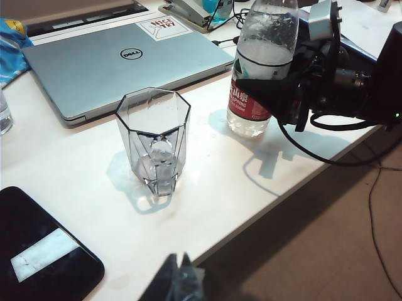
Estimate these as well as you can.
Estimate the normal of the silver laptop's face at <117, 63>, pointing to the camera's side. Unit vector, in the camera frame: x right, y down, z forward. x=0.07, y=-0.66, z=-0.74
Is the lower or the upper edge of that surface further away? The upper edge.
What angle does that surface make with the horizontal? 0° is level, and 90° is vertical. 0 deg.
